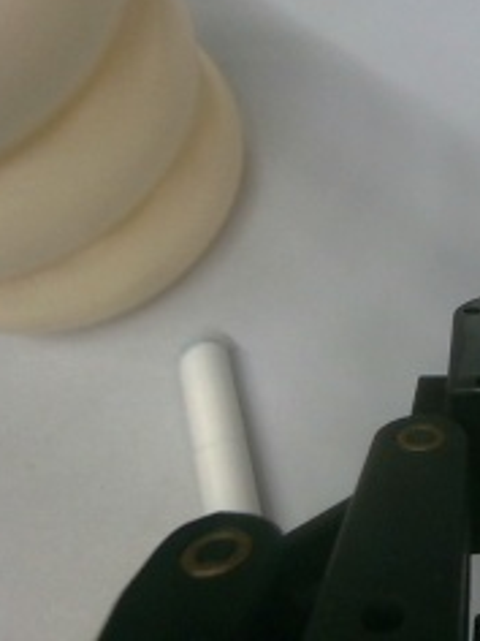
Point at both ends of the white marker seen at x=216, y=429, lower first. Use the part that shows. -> x=232, y=519 and x=201, y=342
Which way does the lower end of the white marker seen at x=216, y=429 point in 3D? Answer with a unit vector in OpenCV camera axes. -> x=0.17, y=0.92, z=-0.37
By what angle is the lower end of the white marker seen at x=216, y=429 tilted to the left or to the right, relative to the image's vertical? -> 10° right
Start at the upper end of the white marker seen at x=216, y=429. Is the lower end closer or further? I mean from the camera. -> closer
